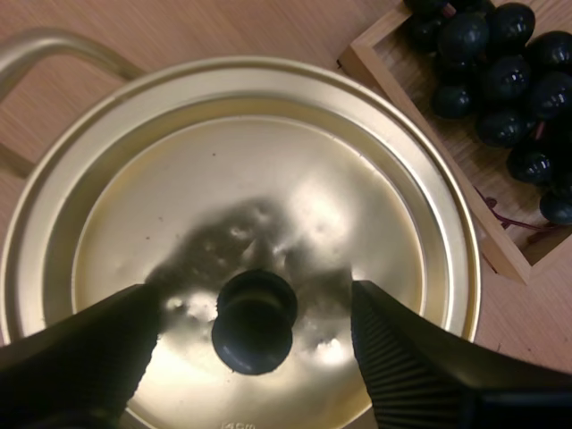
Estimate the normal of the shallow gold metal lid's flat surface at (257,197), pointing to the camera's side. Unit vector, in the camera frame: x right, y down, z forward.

[0.07, 0.11, -0.99]

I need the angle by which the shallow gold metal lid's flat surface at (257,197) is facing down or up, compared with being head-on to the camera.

down by 3 deg

